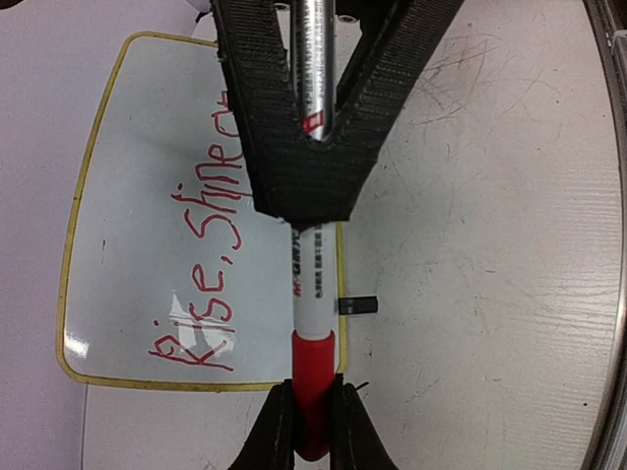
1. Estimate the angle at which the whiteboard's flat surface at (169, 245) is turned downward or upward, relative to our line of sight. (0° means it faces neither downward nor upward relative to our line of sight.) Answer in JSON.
{"direction": "up", "degrees": 13}
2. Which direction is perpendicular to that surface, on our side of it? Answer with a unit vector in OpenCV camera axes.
[0.38, -0.26, -0.89]
